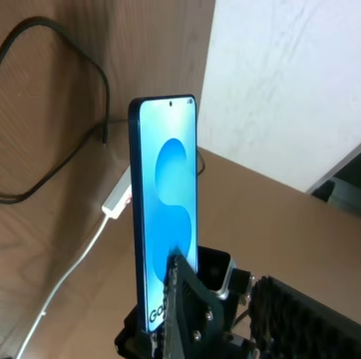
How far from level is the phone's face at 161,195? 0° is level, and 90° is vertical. 29 degrees
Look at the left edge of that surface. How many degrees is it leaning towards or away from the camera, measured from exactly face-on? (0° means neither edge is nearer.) 57 degrees towards the camera
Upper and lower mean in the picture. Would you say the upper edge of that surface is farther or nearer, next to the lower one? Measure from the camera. Nearer
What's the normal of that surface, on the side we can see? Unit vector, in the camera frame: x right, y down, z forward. (0.86, 0.11, -0.49)
